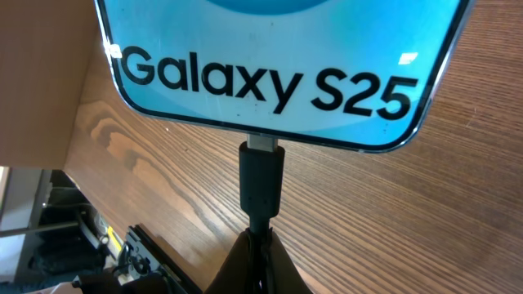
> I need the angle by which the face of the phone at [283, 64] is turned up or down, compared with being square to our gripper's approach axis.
down by 1 degree
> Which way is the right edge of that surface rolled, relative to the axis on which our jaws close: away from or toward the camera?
toward
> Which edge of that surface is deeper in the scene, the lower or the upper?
lower
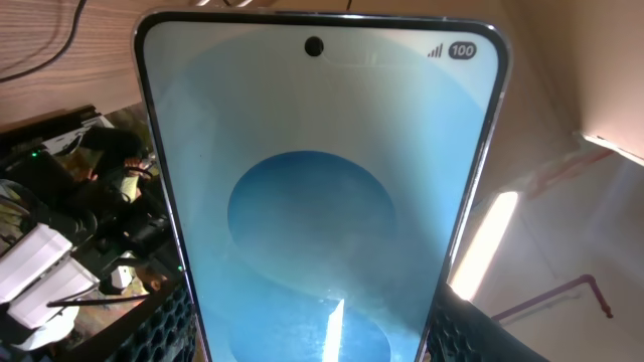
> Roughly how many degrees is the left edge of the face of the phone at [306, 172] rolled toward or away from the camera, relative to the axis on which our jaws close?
away by 2 degrees
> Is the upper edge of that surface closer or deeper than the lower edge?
closer
